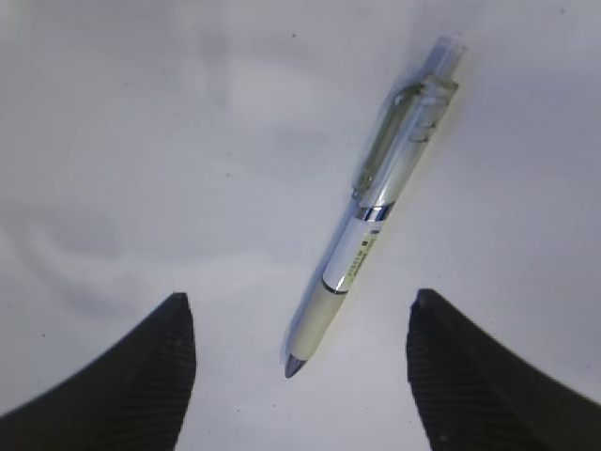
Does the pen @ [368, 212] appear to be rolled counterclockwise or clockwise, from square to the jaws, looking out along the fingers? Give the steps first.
Ends: lower [288, 378]; upper [452, 39]
Axis, upper to lower (right, down, forward): x=-0.33, y=0.81, z=0.49
Fingers: x=-0.02, y=-0.45, z=0.89
Result: CW
